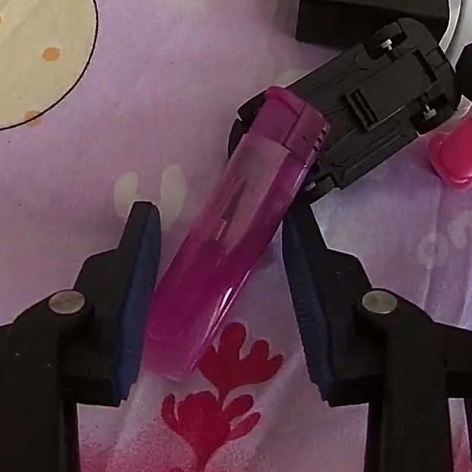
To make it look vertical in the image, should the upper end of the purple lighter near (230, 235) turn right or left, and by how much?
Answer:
Turn it left by 29 degrees
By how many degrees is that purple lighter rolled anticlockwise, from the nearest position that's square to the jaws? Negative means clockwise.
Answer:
-32
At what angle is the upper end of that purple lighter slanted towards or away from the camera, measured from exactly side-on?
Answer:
Towards by 3 degrees
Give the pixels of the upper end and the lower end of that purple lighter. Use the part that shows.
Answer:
(303, 98) and (151, 369)
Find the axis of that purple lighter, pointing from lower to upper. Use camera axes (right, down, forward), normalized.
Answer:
[0.48, -0.88, -0.04]
